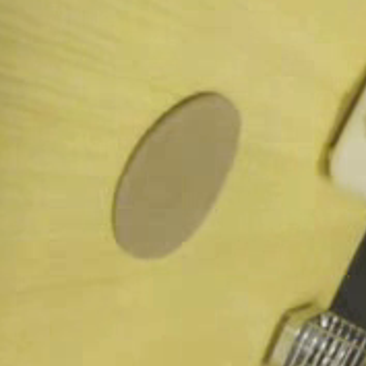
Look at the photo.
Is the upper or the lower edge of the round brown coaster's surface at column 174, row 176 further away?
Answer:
Lower.
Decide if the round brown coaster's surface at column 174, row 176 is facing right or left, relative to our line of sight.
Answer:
Right.
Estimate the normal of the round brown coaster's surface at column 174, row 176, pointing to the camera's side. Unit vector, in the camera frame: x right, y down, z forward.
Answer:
(0.74, 0.44, -0.51)
